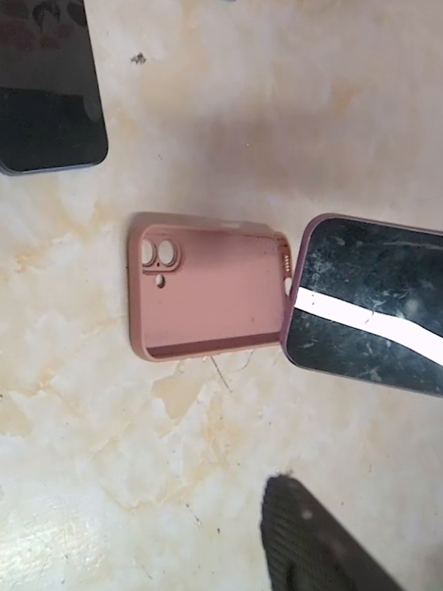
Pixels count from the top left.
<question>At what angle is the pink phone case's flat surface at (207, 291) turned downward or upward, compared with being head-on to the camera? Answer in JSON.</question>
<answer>{"direction": "up", "degrees": 4}</answer>
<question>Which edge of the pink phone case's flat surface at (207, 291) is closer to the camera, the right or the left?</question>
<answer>left</answer>
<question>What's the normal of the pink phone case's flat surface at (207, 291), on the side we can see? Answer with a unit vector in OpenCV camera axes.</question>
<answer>[0.77, -0.05, -0.64]</answer>
